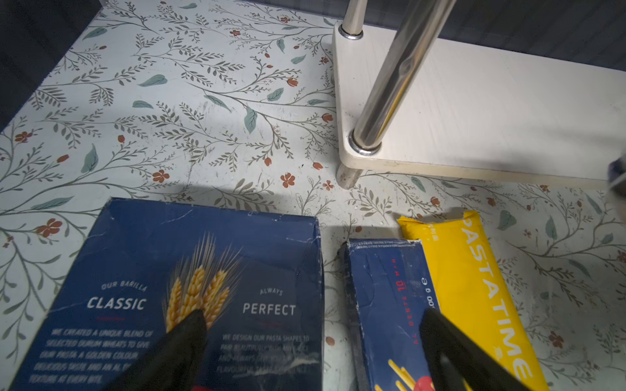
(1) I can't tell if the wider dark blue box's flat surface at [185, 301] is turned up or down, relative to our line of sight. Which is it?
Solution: Up
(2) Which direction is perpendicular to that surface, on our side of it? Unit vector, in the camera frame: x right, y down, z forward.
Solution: [0.16, -0.50, -0.85]
